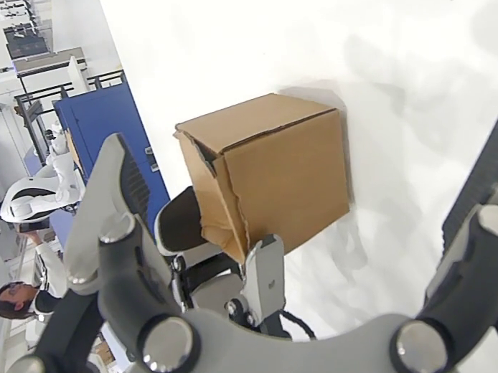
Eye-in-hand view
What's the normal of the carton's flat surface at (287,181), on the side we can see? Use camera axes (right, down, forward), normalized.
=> x=0.48, y=0.35, z=-0.80
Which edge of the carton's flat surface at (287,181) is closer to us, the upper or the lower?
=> the upper edge
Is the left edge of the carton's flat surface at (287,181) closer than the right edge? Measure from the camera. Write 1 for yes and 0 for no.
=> 1
